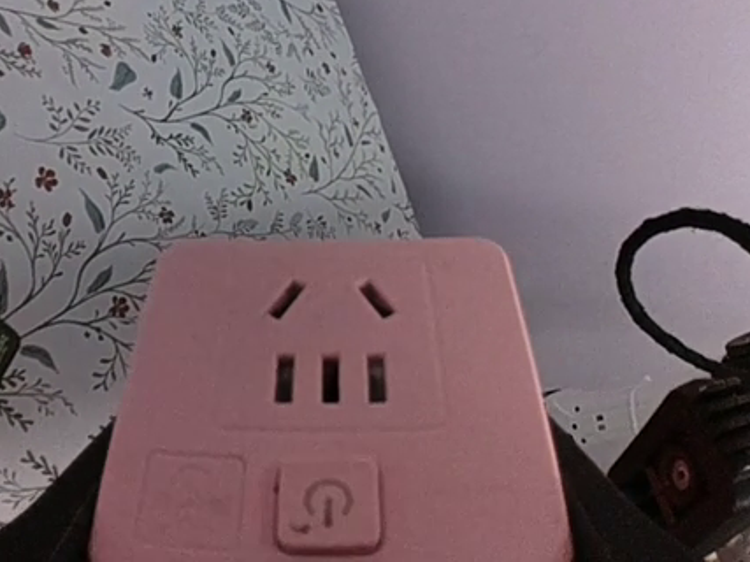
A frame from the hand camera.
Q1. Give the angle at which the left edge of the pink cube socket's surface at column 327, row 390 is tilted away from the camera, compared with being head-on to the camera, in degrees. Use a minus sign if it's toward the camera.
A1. -1

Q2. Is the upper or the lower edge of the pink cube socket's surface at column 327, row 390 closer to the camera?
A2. lower

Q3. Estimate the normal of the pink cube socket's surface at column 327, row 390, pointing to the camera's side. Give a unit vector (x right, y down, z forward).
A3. [0.07, -0.64, -0.76]

